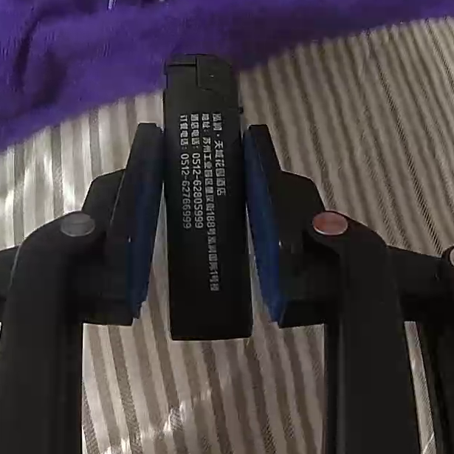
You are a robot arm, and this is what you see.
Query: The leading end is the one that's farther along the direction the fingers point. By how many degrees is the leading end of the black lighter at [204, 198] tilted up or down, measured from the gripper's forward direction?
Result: Up by 44°.
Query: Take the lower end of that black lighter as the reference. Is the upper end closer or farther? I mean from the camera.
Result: Farther.
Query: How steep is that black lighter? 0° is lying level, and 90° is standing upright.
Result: 4°.
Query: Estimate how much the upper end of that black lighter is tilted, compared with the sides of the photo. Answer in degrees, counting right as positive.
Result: -2
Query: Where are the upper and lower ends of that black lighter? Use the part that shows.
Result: [200, 55] and [208, 339]
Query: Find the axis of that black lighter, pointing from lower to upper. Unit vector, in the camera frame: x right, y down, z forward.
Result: x=-0.04, y=-1.00, z=0.07
